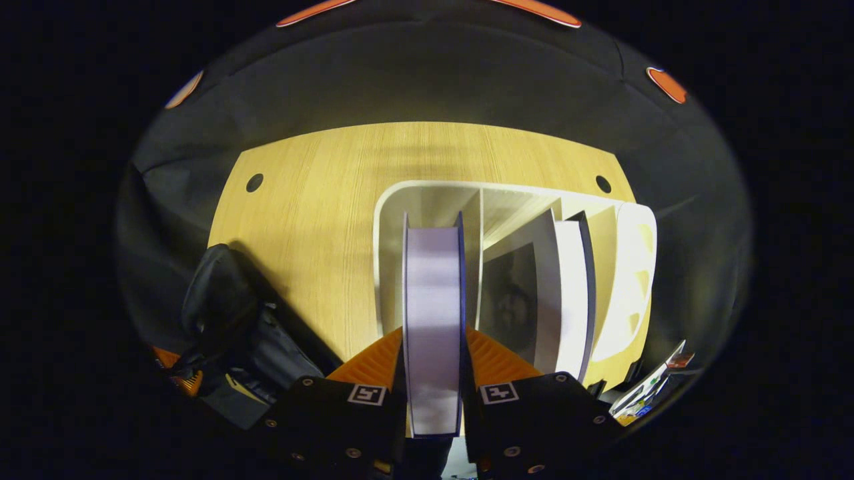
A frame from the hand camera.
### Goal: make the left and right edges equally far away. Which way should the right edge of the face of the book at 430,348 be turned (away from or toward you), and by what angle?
Turn it toward me by 2°.

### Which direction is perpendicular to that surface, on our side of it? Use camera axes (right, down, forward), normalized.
x=0.02, y=-0.38, z=-0.93

